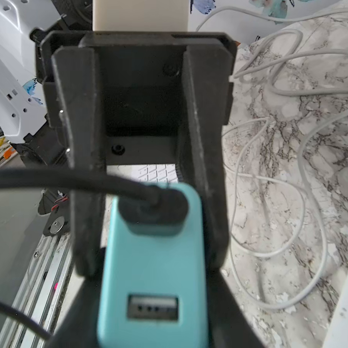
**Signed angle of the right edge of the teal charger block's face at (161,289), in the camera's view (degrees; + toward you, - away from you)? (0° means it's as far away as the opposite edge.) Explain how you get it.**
Normal (right, down, forward): (0.16, -0.31, -0.93)
Result: -7

